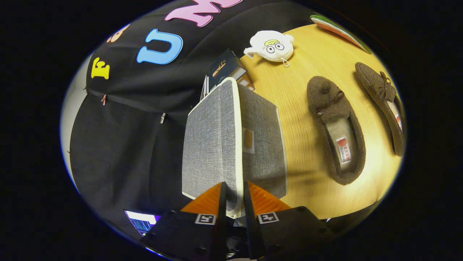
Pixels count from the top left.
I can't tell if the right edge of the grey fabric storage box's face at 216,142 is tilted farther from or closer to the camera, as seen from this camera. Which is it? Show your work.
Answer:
Normal (right, down, forward): x=-0.77, y=-0.22, z=-0.60
Result: closer to the camera
